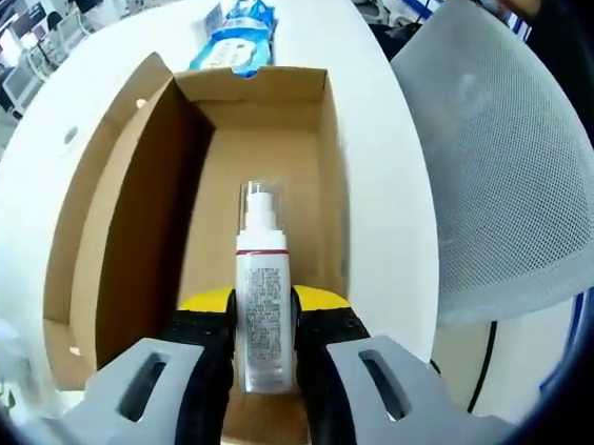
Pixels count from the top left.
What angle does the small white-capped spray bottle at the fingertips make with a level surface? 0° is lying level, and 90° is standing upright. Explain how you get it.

Ends: lower <266, 393>; upper <259, 181>
Axis, upper to lower (right, down, forward): x=0.09, y=0.93, z=-0.35
Up: x=0.08, y=-0.27, z=-0.96
Result: 5°

